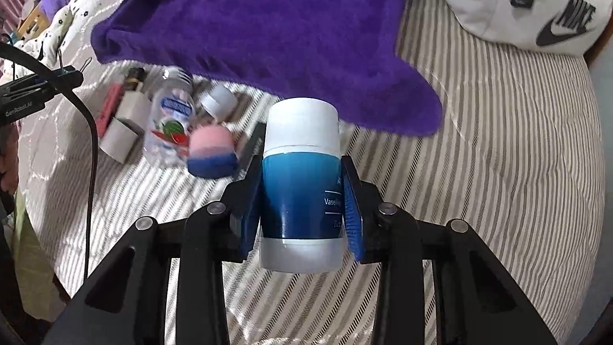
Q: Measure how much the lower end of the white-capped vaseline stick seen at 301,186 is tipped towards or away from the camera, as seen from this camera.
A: 8 deg towards
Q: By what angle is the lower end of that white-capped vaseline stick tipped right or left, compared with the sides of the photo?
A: 0 deg
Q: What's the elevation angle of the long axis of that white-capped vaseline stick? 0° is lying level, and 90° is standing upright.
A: 2 deg
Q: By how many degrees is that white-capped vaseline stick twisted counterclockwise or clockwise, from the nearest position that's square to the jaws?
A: 1 deg counterclockwise
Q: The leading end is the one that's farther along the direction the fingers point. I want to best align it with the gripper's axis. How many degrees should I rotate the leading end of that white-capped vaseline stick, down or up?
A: turn it 48 deg down
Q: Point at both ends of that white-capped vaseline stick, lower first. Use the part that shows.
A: 302,273 and 300,98
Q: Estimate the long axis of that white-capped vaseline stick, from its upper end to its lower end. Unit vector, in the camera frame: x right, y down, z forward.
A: [0.01, 0.98, -0.17]
